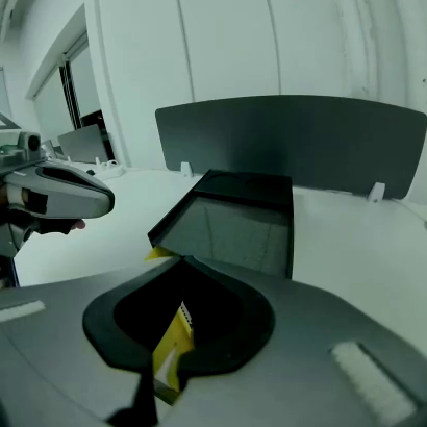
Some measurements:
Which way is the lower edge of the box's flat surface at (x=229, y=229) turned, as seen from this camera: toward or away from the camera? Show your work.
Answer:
Normal (right, down, forward): (-0.05, -0.76, -0.65)
Result: toward the camera
